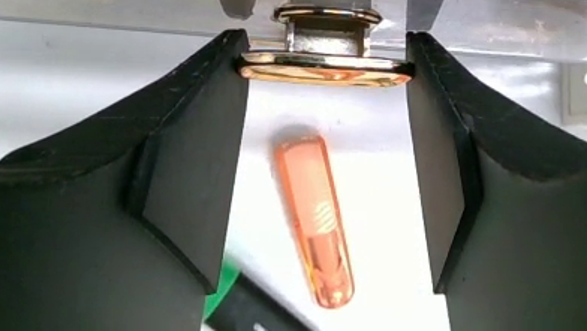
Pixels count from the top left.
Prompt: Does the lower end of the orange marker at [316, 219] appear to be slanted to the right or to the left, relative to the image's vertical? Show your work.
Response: Ends: lower [336, 307]; upper [297, 139]
Result: right

